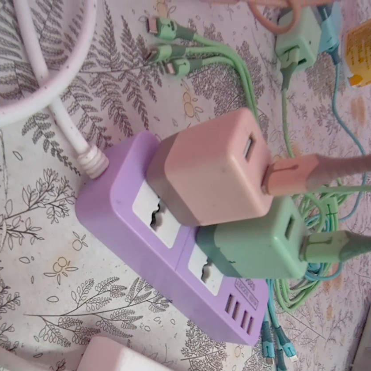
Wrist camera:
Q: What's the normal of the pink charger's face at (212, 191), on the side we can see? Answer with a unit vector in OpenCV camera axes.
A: [-0.30, 0.72, -0.62]
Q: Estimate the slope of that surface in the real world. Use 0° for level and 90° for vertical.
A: 89°
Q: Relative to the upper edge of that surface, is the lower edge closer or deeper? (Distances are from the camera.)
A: deeper
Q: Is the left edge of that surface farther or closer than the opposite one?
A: farther
